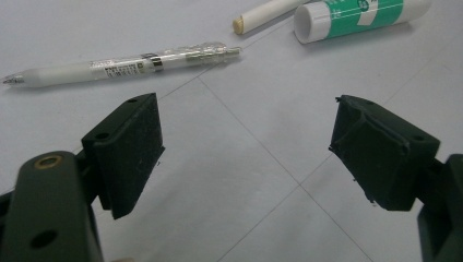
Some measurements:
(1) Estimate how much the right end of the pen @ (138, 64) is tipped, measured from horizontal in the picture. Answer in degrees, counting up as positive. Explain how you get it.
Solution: Ends: right (240, 49); left (4, 84)
Result: 8
